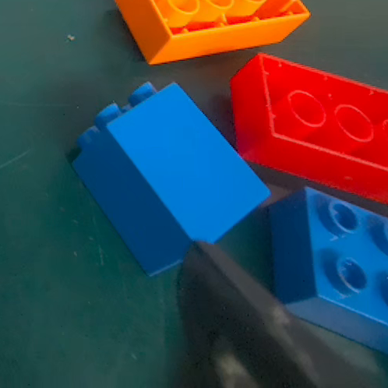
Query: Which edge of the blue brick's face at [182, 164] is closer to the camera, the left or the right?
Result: The left edge
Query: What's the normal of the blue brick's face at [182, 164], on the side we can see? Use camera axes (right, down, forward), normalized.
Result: [0.51, -0.31, -0.81]
